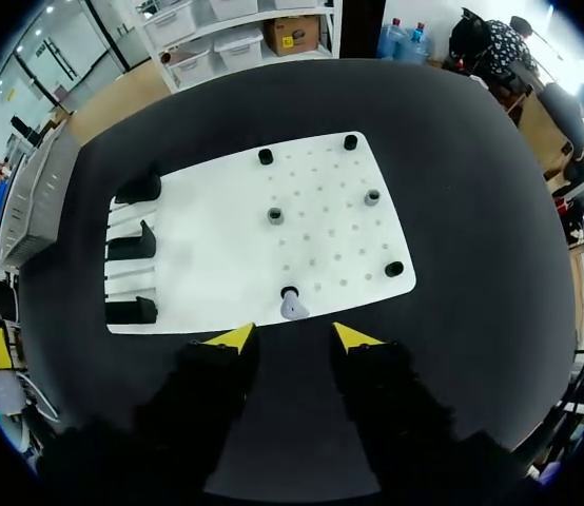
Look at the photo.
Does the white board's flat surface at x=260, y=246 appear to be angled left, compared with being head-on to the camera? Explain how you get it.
Normal (right, down, forward): x=-0.07, y=-0.21, z=-0.97
Result: Yes.
